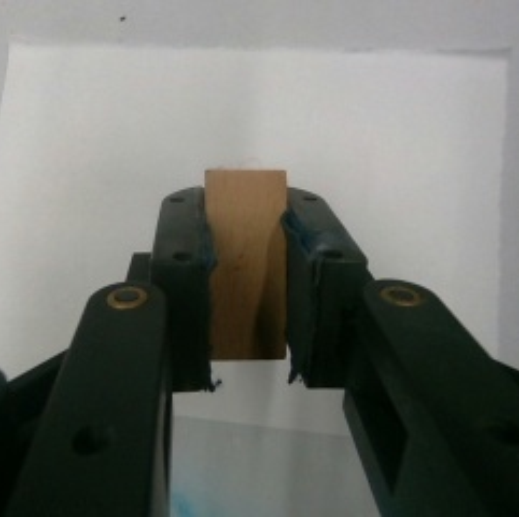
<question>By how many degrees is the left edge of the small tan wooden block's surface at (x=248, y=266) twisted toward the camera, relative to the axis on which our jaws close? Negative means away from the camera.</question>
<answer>0</answer>
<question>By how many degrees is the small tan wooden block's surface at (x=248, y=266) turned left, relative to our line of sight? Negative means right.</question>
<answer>-4</answer>
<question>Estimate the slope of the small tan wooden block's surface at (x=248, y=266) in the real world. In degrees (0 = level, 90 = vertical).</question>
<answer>18°</answer>
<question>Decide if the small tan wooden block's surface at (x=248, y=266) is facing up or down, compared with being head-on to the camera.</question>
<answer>down</answer>
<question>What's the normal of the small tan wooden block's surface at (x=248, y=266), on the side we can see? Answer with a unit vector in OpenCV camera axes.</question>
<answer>(0.08, 0.17, -0.98)</answer>
